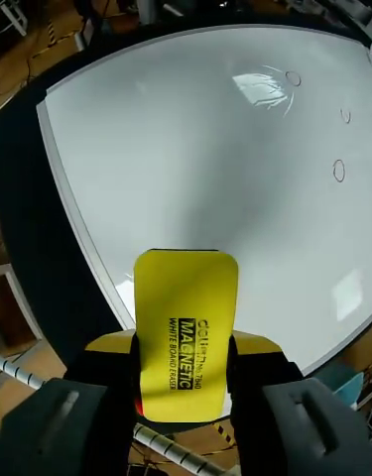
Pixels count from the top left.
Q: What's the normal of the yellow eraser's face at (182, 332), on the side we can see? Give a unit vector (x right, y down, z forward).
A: [0.00, -0.07, -1.00]
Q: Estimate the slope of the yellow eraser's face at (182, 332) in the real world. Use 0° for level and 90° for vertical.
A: 5°
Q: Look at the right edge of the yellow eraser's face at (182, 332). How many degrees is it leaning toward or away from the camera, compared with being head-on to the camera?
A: toward the camera by 1°
